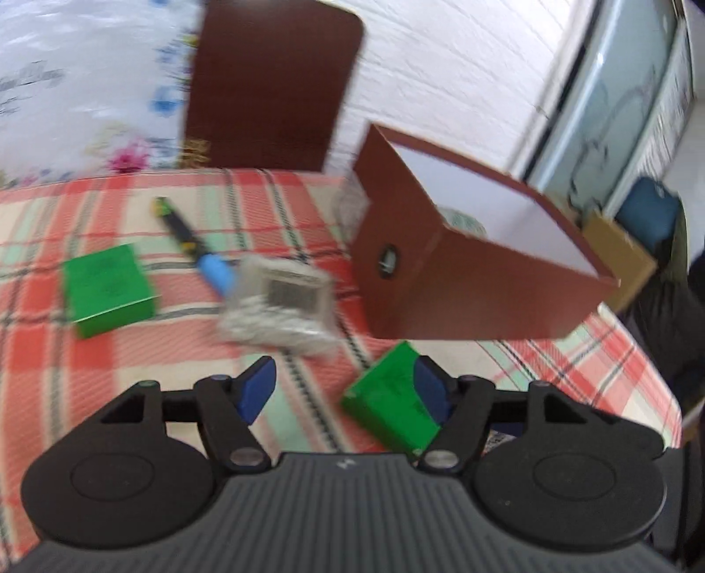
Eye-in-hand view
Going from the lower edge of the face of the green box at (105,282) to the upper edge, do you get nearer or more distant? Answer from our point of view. More distant
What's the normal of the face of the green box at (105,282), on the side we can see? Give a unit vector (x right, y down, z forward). x=0.35, y=-0.69, z=-0.63
